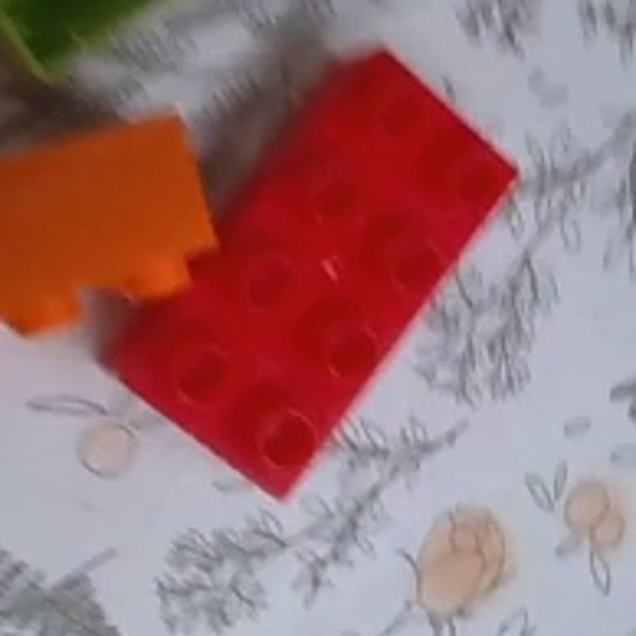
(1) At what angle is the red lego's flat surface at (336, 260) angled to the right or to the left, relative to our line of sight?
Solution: right by 19 deg
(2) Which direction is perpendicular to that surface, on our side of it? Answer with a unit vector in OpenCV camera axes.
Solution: [0.30, 0.06, -0.95]
